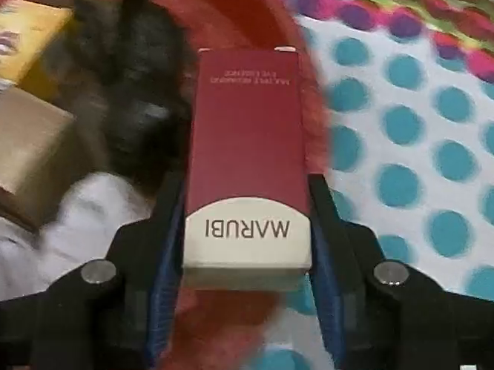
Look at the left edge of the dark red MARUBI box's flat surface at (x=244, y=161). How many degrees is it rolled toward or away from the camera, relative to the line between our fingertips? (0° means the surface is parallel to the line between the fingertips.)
toward the camera by 2 deg
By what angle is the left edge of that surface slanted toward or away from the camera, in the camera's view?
toward the camera by 2 deg
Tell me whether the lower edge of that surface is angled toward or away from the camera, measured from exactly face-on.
toward the camera
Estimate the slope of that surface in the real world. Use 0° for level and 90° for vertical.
3 deg
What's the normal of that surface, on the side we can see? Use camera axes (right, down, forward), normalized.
(0.04, -0.41, -0.91)
